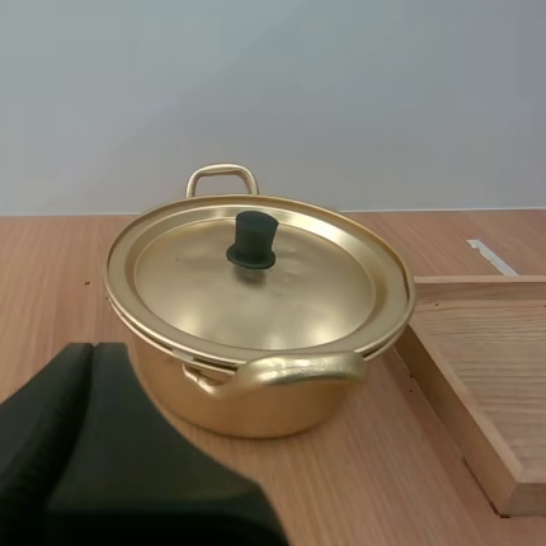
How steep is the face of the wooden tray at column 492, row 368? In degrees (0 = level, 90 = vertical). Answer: 0°
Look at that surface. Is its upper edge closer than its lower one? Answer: no
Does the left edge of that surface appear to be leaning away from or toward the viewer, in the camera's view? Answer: toward the viewer
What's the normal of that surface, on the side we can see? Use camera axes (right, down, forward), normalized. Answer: x=0.11, y=-0.83, z=-0.55
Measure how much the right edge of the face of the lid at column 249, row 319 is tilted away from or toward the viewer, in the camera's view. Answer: 8° away from the viewer
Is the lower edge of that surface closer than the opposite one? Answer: yes
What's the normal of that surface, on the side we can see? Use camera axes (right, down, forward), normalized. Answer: x=0.10, y=-0.83, z=-0.55
